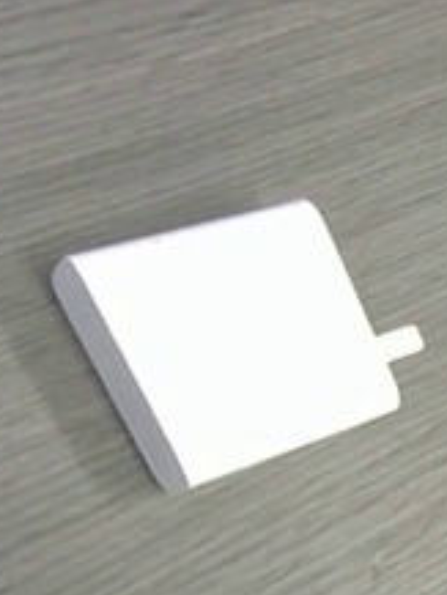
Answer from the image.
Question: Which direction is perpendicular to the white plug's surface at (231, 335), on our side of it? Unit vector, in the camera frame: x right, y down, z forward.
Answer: (0.22, -0.18, -0.96)

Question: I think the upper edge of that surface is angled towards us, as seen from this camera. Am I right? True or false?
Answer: False

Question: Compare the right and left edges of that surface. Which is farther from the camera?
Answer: The right edge

